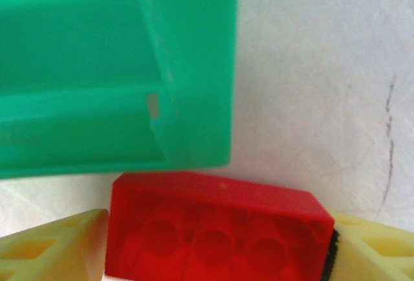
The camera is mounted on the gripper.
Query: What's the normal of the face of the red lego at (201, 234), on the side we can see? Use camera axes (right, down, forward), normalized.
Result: x=-0.05, y=0.11, z=-0.99
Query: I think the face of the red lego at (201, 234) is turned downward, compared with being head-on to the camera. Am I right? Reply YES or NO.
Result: YES
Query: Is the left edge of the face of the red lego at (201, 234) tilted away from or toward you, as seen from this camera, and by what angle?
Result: 5° away from me.
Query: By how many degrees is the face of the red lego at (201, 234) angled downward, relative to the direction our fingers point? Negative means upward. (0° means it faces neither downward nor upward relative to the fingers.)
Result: -23
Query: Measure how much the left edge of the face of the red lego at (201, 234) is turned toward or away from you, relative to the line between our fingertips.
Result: 3° away from me.
